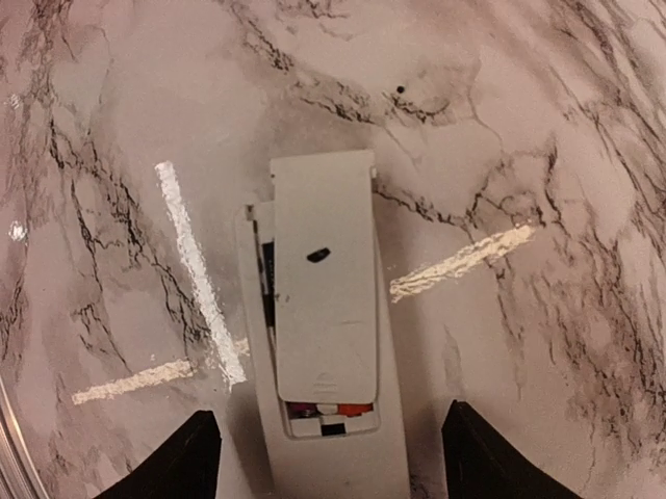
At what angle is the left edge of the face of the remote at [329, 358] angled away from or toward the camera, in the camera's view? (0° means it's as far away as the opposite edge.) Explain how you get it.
Normal (right, down, forward): (-0.07, -0.08, -0.99)
Result: 5° away

